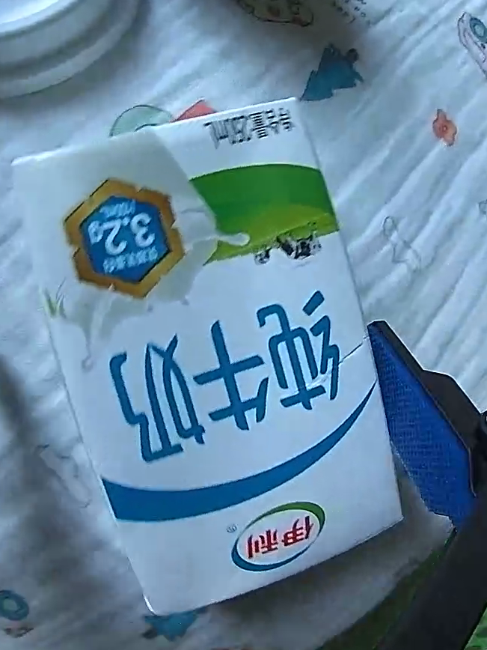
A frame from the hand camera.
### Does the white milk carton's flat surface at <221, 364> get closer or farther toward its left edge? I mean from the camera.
closer

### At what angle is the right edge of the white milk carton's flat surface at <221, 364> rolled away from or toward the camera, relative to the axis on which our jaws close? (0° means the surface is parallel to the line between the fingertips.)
6° away from the camera

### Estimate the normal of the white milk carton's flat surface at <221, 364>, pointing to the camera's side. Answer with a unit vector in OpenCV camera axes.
[0.26, 0.07, -0.96]

